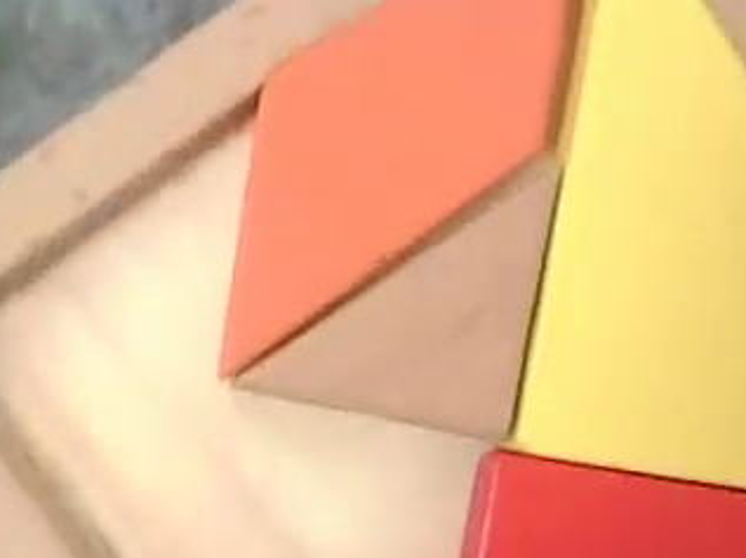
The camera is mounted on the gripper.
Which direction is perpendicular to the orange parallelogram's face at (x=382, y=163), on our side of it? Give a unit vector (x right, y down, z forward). (0.09, -0.18, -0.98)
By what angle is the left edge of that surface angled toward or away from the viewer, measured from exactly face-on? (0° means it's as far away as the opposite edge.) 6 degrees toward.
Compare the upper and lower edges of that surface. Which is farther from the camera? Upper.
